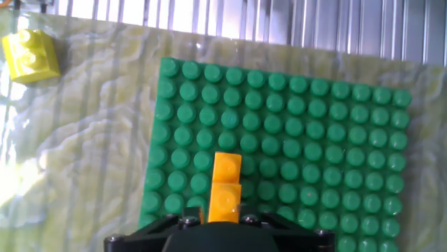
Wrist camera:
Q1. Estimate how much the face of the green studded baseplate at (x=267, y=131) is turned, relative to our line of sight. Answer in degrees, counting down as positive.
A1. -4

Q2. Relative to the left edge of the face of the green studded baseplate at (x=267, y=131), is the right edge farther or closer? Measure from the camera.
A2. farther

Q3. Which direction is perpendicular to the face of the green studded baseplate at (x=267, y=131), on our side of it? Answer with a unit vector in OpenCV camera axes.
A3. x=0.10, y=-0.08, z=-0.99

